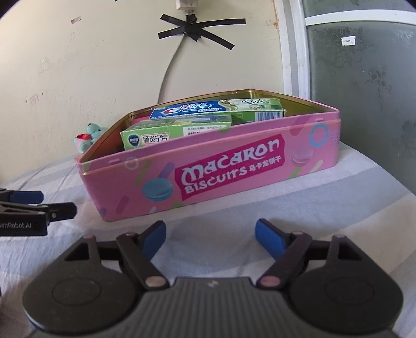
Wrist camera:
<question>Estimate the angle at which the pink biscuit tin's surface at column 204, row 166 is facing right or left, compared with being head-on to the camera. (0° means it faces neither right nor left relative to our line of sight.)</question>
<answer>11° right.</answer>
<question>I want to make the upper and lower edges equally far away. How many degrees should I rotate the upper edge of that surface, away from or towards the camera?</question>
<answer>Turn it 27° away from the camera.</answer>
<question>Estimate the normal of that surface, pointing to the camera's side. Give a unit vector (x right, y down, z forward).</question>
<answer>x=0.19, y=0.46, z=-0.87</answer>
